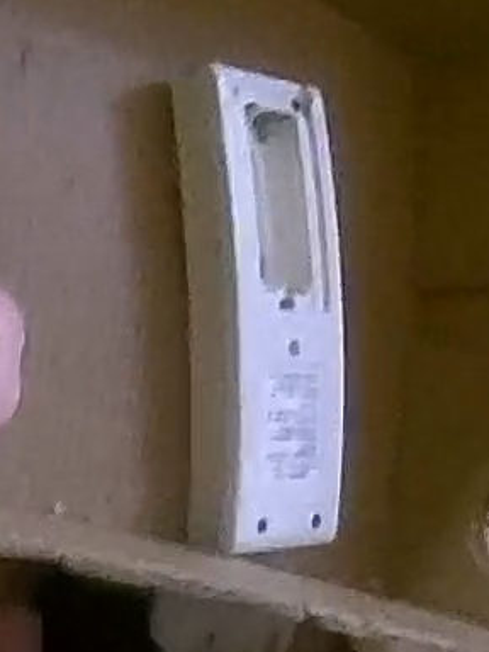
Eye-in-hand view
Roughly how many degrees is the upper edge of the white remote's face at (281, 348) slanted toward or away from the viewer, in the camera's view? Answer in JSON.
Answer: {"direction": "away", "degrees": 3}
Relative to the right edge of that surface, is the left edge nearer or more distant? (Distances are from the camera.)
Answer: Nearer
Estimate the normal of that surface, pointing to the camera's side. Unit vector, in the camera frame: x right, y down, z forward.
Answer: x=0.71, y=-0.05, z=-0.70
